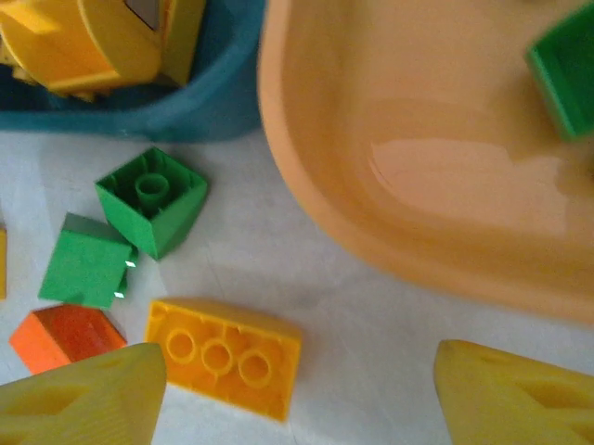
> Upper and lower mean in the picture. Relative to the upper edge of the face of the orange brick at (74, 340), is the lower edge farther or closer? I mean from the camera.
closer
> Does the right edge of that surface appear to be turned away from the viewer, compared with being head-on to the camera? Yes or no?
yes
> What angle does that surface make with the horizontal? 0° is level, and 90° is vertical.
89°
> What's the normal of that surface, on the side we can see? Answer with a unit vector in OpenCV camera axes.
x=0.69, y=-0.70, z=-0.17
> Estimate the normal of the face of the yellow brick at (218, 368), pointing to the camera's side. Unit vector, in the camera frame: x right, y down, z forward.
x=-0.24, y=-0.07, z=-0.97
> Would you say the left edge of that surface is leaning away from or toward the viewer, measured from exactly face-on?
away
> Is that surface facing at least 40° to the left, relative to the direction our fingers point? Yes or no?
no
